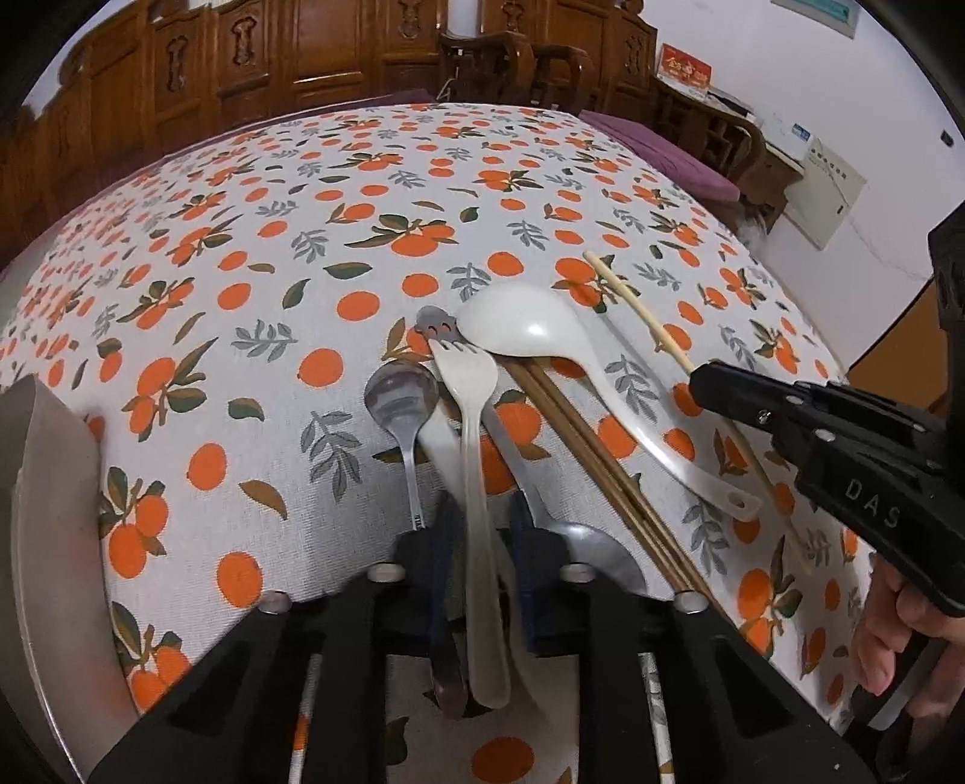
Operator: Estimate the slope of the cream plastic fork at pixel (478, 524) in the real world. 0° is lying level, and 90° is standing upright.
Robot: 5 deg
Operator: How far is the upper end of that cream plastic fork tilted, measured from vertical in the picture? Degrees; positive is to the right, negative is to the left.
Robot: -4
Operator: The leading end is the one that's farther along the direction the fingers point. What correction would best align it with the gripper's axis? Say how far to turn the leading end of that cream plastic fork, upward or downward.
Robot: Turn it 50 deg downward
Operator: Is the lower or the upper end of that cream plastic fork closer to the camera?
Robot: The lower end
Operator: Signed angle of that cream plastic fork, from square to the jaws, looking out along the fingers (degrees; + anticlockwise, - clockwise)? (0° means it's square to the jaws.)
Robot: 6
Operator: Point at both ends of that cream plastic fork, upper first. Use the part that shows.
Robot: (465, 337) and (492, 708)
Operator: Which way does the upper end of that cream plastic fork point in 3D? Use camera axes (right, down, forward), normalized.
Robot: [-0.07, -0.88, 0.46]
